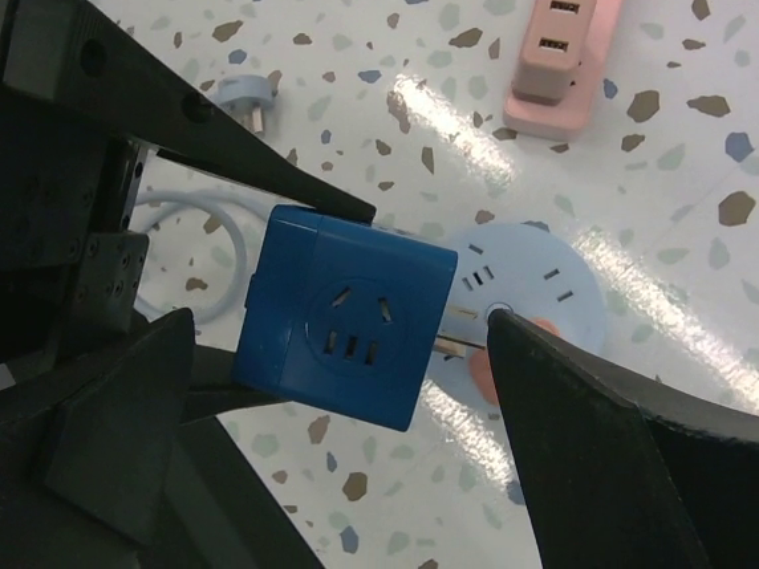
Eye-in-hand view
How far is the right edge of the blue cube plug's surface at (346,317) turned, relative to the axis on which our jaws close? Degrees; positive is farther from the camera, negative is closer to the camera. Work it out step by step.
Normal (right, down, forward): (0.01, 0.16, -0.99)
Line between the fingertips: (1.00, 0.00, 0.06)
Result: -3
